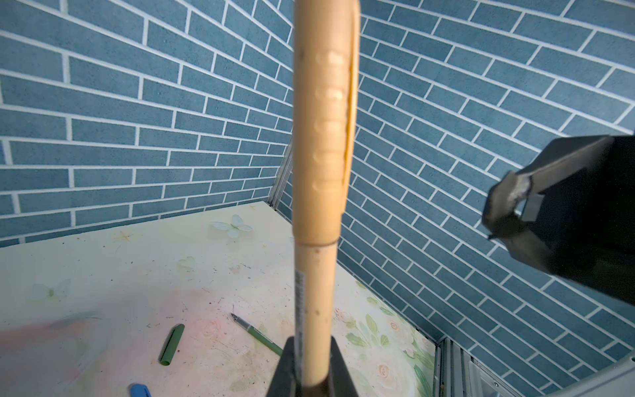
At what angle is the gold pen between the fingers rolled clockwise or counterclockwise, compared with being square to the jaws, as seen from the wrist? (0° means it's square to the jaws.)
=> 2 degrees CW
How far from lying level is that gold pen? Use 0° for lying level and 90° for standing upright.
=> 66 degrees
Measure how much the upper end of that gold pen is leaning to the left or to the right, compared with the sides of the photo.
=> 3 degrees right
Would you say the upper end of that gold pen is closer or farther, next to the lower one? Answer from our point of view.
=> Closer
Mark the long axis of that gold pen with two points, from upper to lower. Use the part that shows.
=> 328,0 and 309,388
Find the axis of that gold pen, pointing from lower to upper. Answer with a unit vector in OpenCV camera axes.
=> [0.05, -0.97, -0.23]
